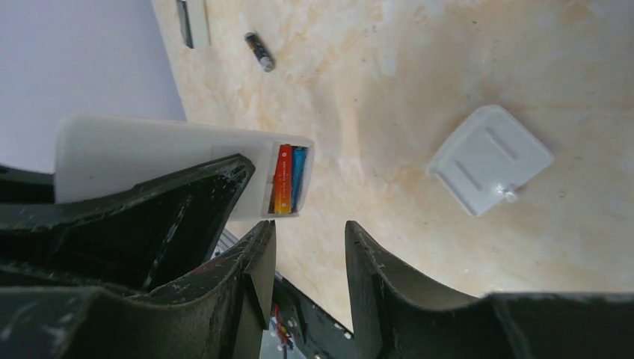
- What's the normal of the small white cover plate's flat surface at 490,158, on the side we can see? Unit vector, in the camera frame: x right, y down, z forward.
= (-0.82, 0.30, -0.49)
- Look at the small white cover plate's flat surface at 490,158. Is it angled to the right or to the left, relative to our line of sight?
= to the left
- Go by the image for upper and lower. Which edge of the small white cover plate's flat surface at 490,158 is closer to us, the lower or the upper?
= the upper edge
